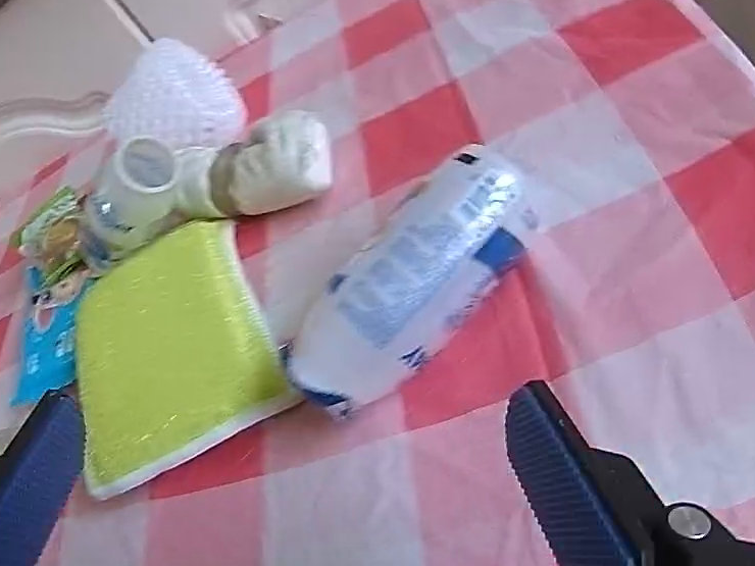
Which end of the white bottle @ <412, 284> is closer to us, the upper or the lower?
Lower.
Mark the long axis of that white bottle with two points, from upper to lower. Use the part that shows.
<510, 163> and <310, 401>
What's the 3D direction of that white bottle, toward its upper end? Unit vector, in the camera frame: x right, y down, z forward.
x=0.65, y=-0.76, z=0.10
